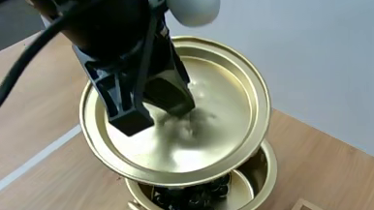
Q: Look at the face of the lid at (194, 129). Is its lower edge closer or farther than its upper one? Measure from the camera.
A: closer
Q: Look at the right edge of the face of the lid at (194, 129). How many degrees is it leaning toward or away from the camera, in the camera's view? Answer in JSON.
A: {"direction": "toward", "degrees": 3}
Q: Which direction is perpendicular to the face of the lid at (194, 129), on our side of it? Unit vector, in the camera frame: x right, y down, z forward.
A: x=-0.05, y=-0.63, z=-0.78
